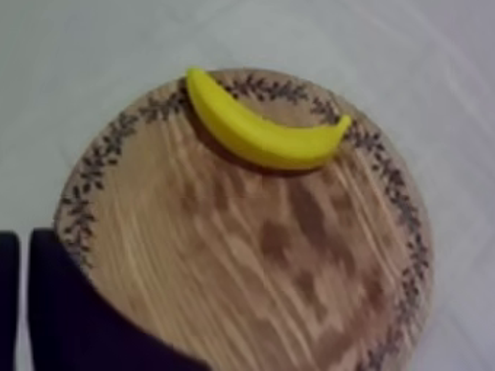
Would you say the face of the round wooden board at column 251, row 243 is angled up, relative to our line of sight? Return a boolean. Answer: true
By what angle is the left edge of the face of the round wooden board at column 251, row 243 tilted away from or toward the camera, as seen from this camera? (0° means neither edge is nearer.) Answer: toward the camera by 14 deg
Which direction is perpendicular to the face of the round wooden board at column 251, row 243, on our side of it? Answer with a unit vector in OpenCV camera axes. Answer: [0.22, -0.40, -0.89]
